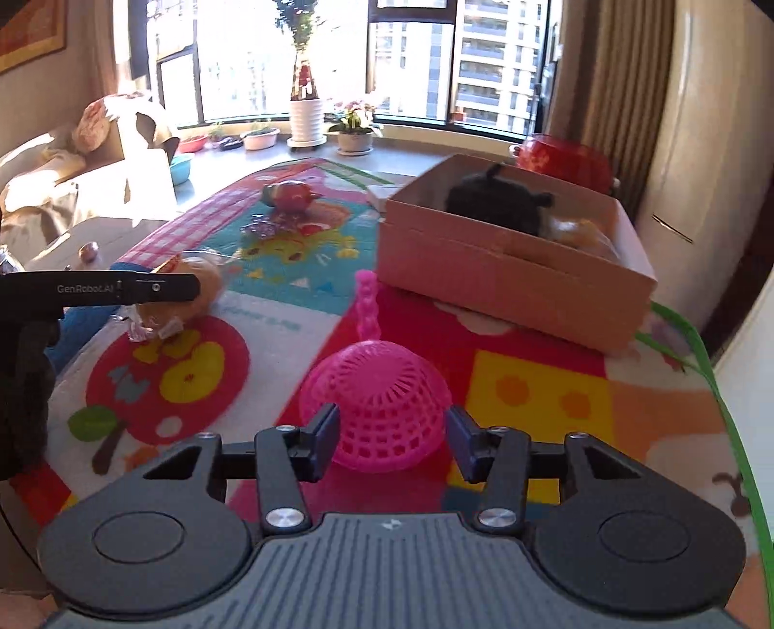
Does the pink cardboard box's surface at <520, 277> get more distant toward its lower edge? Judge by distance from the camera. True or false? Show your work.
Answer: Normal (right, down, forward): x=-0.42, y=0.53, z=-0.74
Result: True.
